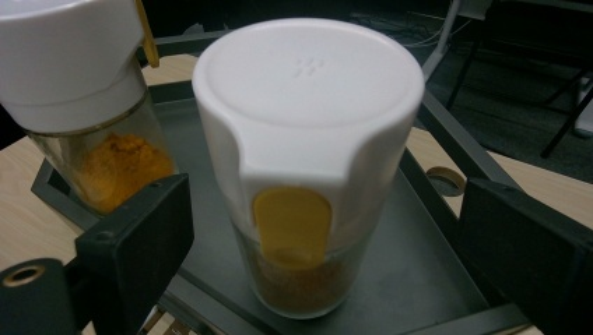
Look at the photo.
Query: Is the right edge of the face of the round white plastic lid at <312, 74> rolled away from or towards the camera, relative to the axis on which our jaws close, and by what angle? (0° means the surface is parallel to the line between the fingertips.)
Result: 0 degrees
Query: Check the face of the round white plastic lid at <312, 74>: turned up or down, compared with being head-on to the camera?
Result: up
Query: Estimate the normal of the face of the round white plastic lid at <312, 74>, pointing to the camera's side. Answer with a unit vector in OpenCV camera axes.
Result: (0.01, -0.66, -0.75)
